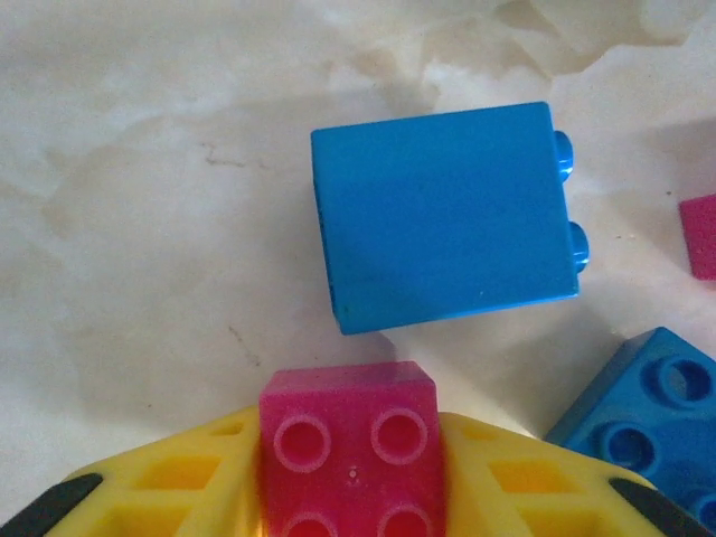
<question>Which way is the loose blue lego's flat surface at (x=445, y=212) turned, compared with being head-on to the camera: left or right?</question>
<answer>Right.</answer>
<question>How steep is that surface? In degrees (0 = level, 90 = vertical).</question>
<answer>1 deg.</answer>
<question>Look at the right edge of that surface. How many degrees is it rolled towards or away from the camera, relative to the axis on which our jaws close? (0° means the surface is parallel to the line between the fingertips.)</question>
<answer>4 deg away.</answer>
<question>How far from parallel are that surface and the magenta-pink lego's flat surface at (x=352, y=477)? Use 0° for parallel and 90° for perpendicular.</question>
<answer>3 deg.</answer>
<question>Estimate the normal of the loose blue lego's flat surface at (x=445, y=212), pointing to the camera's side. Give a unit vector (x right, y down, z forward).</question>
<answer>[0.07, -0.04, -1.00]</answer>
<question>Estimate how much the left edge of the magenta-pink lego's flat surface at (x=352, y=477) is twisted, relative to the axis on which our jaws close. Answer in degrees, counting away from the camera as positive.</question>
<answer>-1</answer>
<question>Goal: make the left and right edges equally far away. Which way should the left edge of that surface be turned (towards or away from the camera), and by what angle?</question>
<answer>Turn it 1 deg away from the camera.</answer>
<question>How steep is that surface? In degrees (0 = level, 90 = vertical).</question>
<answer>4 deg.</answer>
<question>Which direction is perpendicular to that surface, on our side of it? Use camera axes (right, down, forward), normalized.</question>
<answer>[0.02, -0.07, -1.00]</answer>
